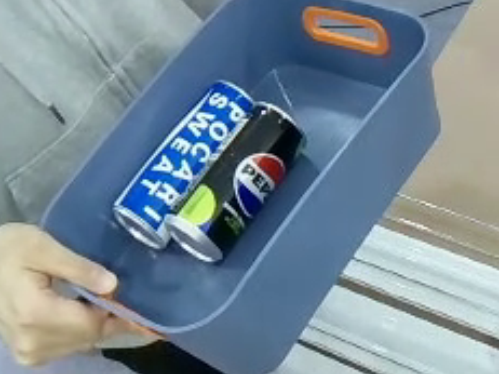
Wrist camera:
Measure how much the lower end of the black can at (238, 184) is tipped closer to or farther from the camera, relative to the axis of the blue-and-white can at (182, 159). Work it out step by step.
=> Ends: lower (187, 251); upper (290, 117)
Axis, upper to lower (right, down, forward): x=-0.58, y=0.75, z=-0.31
Other ends: lower (126, 231); upper (241, 88)
Other axis, upper to lower: x=-0.57, y=0.74, z=-0.34
Result: 2° farther from the camera
